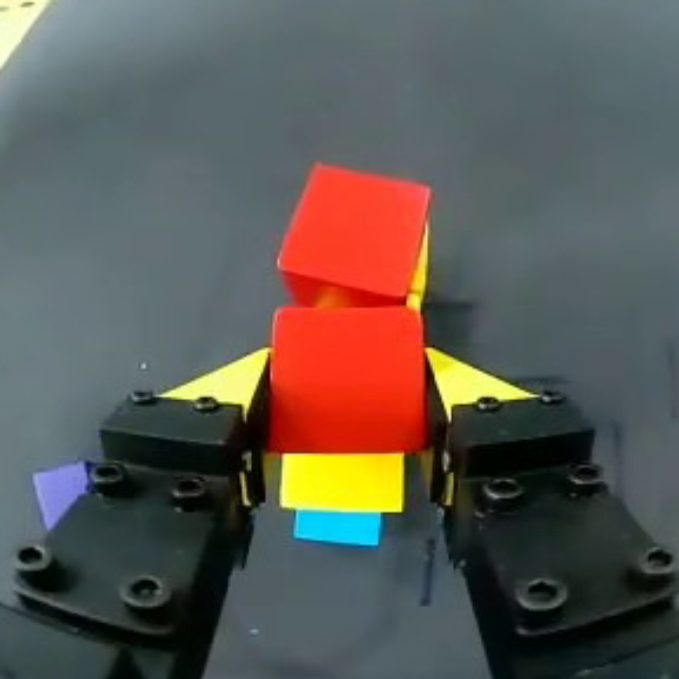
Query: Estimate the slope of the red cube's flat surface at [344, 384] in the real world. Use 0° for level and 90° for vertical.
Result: 10°
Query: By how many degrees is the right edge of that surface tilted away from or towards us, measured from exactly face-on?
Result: 2° towards
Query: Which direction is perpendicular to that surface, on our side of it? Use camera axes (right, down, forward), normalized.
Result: (-0.04, -0.13, -0.99)
